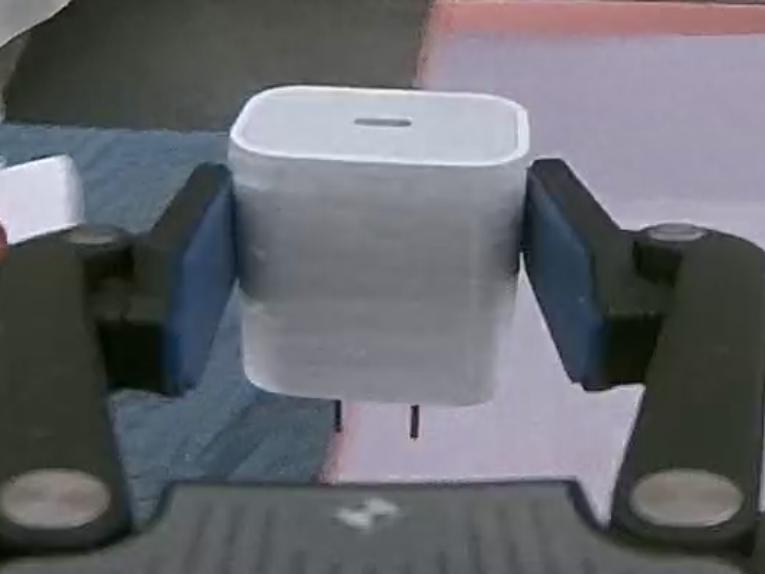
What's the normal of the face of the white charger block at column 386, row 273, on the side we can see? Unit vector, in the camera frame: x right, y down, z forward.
(-0.09, 0.64, -0.77)
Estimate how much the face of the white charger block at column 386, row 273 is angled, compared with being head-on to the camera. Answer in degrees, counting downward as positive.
39
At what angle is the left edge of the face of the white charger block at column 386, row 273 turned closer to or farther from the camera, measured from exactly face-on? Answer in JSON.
{"direction": "farther", "degrees": 6}
